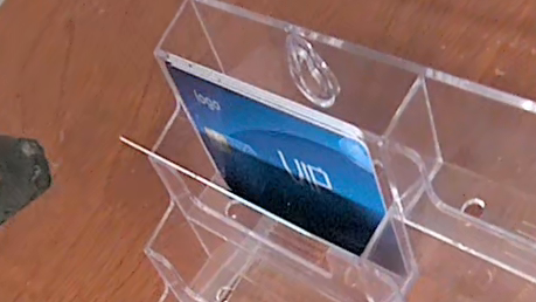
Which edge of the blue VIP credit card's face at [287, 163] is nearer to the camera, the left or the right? The right edge.
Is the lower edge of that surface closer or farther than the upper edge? Farther.
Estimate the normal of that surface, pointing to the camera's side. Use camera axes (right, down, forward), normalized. [-0.67, 0.62, -0.41]
